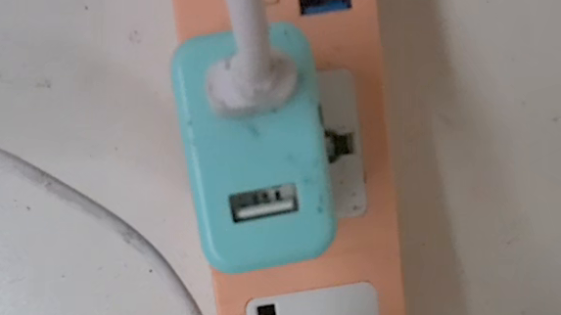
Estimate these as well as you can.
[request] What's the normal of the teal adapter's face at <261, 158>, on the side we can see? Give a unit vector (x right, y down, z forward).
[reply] (0.07, 0.02, -1.00)
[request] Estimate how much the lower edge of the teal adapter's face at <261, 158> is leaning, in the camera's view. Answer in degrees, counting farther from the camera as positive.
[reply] 1
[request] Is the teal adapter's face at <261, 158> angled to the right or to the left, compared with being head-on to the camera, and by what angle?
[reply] To the right by 3°
